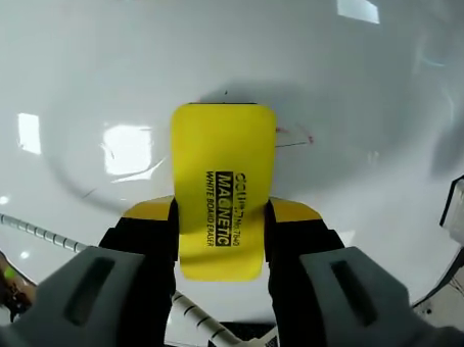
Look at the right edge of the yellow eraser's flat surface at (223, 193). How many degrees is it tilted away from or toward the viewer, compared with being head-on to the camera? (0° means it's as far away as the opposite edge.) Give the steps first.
Normal (right, down, forward): x=0.04, y=0.31, z=-0.95
Result: 0 deg

